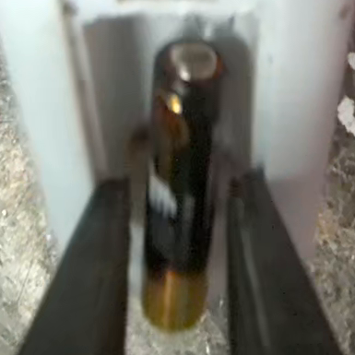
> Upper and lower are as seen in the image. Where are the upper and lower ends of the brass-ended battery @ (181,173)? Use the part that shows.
(189,39) and (172,331)
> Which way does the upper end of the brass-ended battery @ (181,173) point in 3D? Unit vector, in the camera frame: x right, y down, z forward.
[0.04, -0.68, -0.73]
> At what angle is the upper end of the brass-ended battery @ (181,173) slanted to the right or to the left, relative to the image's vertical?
right by 3 deg
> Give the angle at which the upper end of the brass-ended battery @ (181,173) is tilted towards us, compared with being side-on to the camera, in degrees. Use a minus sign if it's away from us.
49
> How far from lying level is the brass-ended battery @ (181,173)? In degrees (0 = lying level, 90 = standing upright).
29 deg
